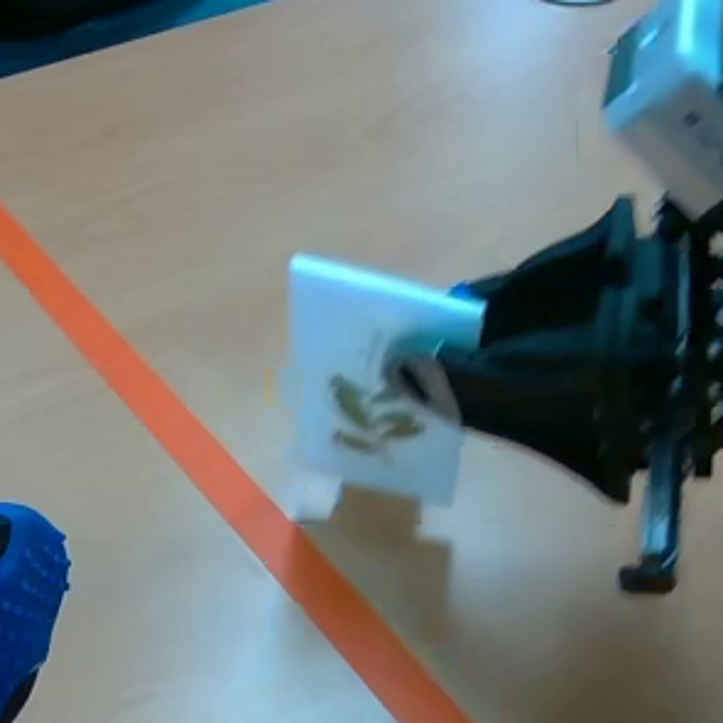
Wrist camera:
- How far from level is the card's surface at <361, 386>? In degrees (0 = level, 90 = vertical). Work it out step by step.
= Normal (right, down, forward): x=-0.22, y=0.55, z=-0.81
Up: x=0.03, y=-0.75, z=-0.66
Result: 83 deg
